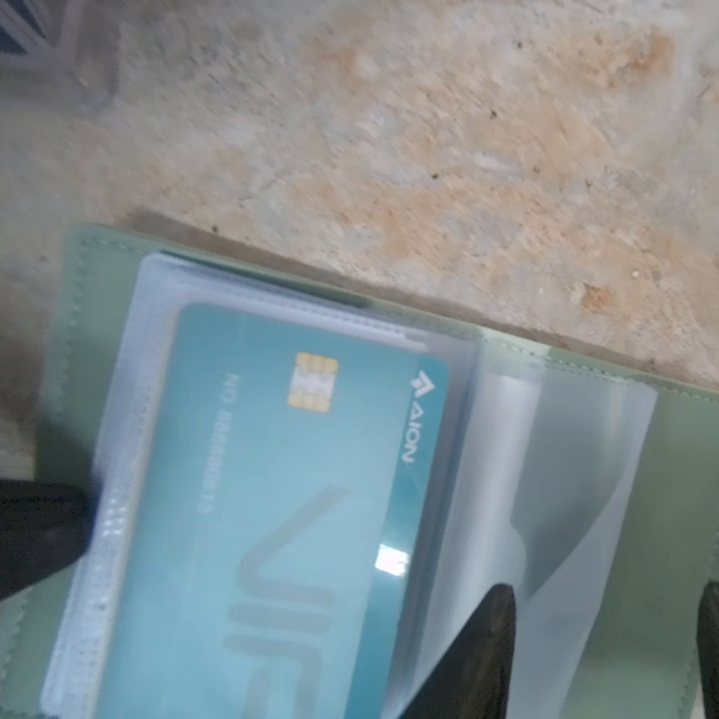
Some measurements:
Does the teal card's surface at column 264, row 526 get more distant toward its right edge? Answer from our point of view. no
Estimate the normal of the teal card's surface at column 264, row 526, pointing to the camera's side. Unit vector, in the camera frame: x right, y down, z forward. [-0.34, 0.01, -0.94]
